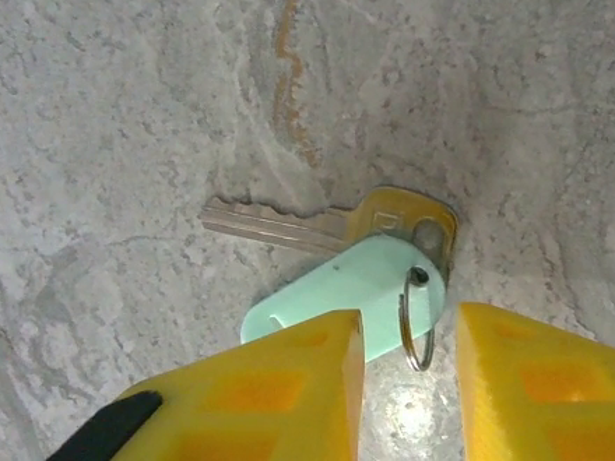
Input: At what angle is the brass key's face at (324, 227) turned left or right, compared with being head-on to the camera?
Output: Left by 20°
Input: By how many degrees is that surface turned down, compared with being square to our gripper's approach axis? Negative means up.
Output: -10
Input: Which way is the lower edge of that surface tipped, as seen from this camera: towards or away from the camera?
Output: Away
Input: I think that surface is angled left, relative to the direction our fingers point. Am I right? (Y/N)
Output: Y
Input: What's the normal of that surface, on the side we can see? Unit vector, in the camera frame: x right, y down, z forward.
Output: [-0.34, 0.44, -0.83]
